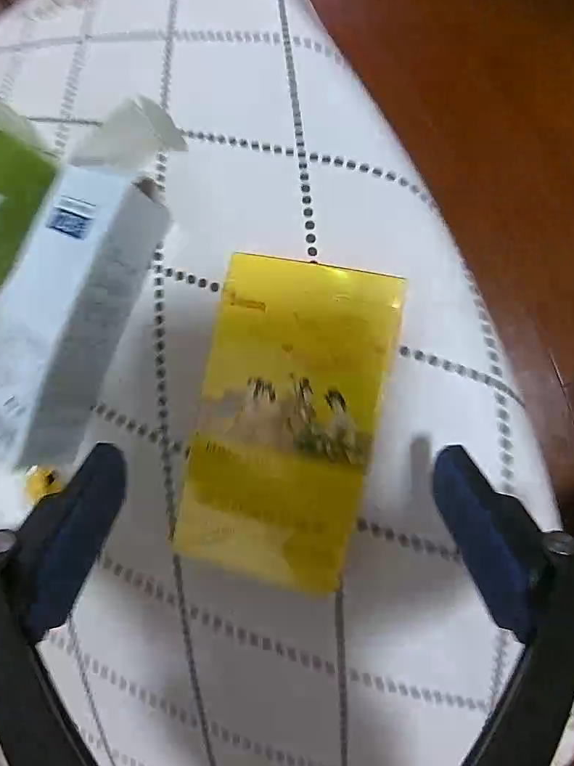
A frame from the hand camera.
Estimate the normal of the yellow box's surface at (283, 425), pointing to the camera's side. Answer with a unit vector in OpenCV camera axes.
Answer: [-0.18, -0.02, -0.98]
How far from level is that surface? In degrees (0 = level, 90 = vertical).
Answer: 1°
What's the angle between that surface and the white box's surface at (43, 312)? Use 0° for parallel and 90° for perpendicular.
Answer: 3°
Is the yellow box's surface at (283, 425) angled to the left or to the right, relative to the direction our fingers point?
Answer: left
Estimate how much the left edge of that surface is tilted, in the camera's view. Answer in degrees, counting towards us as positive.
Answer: -11
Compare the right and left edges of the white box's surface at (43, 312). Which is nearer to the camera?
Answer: right
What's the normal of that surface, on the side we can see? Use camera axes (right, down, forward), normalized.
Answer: [-0.13, -0.03, -0.99]
